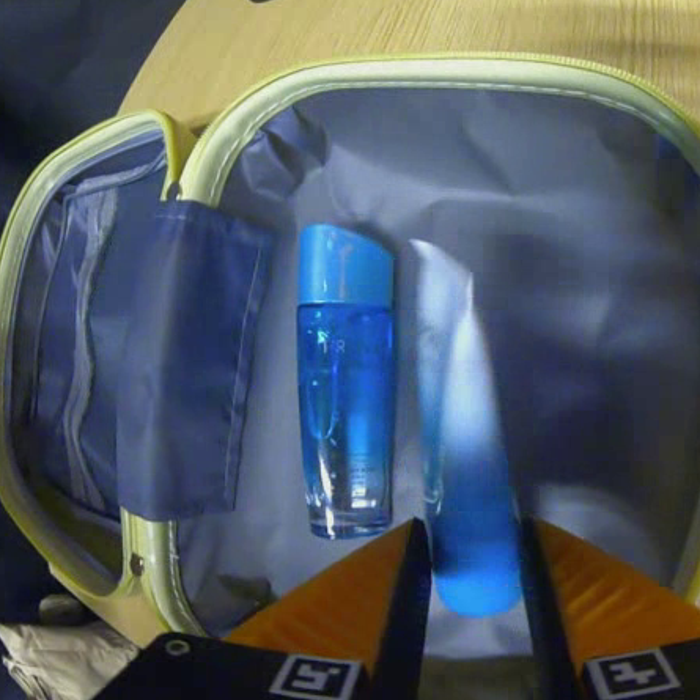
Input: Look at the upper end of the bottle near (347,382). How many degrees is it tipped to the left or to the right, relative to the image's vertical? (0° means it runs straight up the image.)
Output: 0 degrees
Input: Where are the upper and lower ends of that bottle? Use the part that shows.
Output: (351,226) and (353,538)
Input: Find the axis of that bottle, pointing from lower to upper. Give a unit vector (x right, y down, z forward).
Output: x=0.01, y=-1.00, z=-0.01
